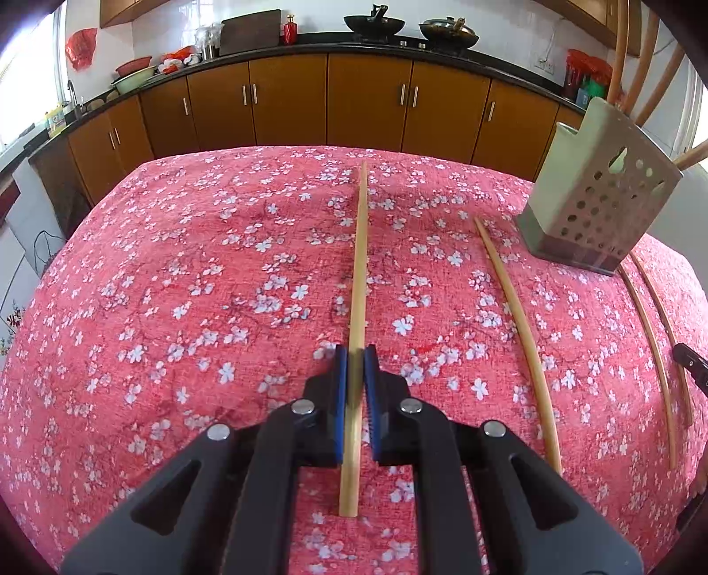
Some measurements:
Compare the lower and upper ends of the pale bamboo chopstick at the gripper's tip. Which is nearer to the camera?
The lower end
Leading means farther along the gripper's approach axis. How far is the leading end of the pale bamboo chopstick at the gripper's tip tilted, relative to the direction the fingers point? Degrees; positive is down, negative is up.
-37
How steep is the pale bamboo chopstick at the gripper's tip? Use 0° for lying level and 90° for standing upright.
0°
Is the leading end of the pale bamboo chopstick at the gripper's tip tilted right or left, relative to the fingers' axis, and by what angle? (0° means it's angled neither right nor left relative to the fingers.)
4° right
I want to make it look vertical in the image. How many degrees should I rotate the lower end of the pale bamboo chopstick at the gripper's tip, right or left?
Turn it 3° right
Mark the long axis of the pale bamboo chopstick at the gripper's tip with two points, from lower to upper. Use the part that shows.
x=347, y=516 and x=364, y=161
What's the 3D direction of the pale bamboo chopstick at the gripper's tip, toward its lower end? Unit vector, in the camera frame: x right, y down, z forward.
x=-0.05, y=0.78, z=-0.62
